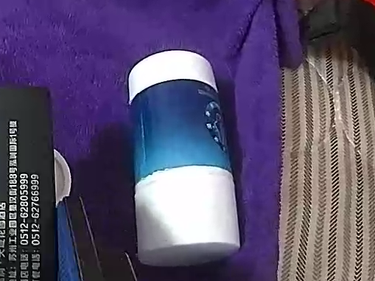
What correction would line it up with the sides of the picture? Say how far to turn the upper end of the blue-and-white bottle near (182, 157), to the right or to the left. Turn it to the right by 6°
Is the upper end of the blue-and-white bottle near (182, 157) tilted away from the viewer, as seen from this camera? Yes
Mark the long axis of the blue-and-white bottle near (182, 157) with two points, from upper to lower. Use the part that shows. (168, 49) and (190, 266)
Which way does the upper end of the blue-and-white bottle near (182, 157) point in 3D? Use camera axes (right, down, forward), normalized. (-0.11, -0.89, 0.45)
